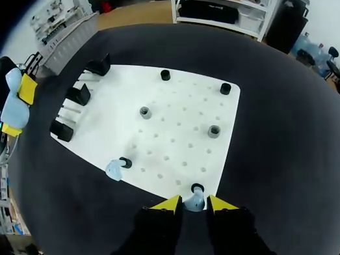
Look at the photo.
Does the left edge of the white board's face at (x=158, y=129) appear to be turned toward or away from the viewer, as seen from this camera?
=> away
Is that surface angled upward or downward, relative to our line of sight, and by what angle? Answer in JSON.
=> {"direction": "up", "degrees": 22}
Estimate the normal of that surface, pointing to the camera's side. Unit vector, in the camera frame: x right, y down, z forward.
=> x=-0.15, y=-0.37, z=-0.91
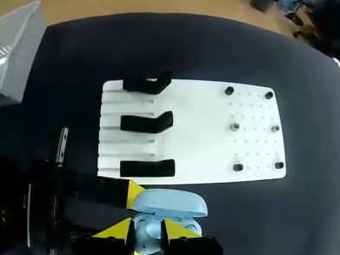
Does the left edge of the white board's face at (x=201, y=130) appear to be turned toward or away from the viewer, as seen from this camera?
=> toward
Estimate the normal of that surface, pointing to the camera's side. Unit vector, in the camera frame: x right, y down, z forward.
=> x=0.09, y=-0.28, z=-0.96
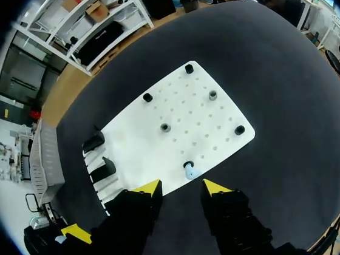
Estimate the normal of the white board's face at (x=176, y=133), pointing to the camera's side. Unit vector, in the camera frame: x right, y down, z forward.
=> x=-0.31, y=-0.21, z=-0.93
